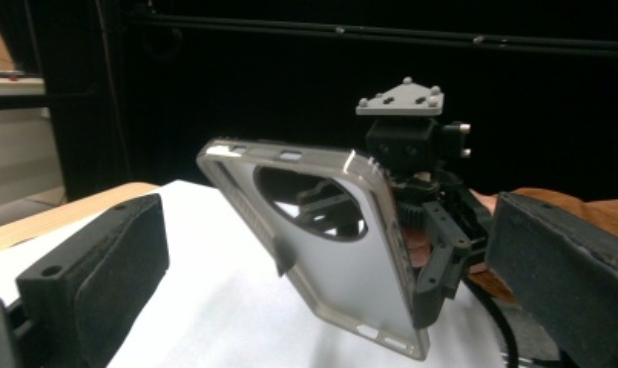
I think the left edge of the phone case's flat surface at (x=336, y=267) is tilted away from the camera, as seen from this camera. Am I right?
Yes.
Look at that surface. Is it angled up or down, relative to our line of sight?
Down.
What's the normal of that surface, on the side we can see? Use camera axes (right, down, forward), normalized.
(-0.48, 0.73, -0.49)
